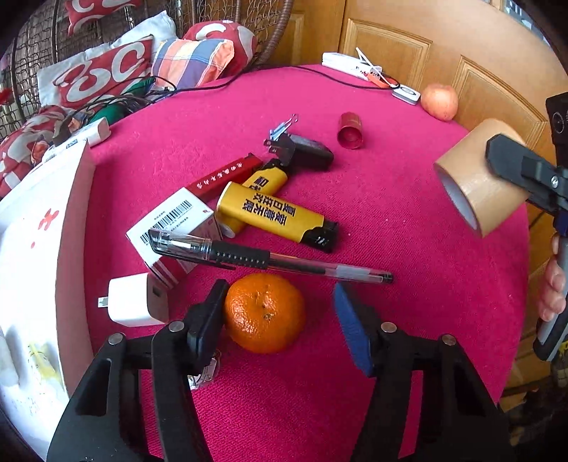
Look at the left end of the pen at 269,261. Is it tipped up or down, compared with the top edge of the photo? Up.
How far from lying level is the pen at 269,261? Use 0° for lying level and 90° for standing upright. 17°.
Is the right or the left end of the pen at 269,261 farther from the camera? The right end.
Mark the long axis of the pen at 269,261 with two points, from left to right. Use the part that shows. 147,238 and 393,277
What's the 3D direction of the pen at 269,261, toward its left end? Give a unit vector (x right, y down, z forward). (-0.94, -0.19, -0.29)
